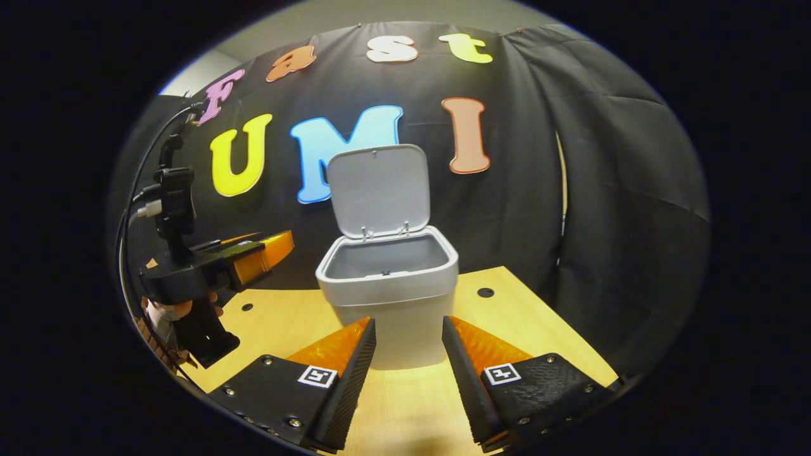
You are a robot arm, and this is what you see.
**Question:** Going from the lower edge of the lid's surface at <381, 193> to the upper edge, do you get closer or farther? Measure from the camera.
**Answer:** Closer

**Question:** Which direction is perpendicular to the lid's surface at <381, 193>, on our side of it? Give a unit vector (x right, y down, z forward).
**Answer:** (0.09, 0.34, -0.93)

